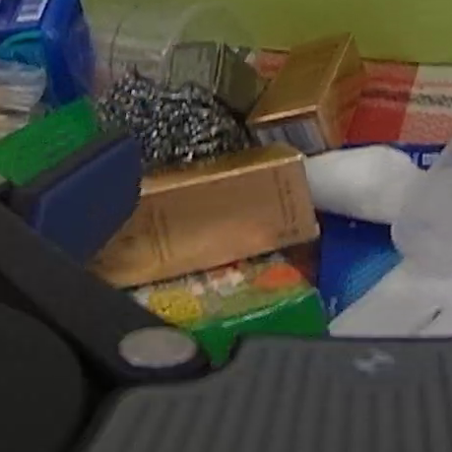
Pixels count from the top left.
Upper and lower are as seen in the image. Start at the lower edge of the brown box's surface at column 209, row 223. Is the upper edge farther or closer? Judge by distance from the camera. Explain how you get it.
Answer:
Normal (right, down, forward): [0.15, 0.24, -0.96]
Result: closer
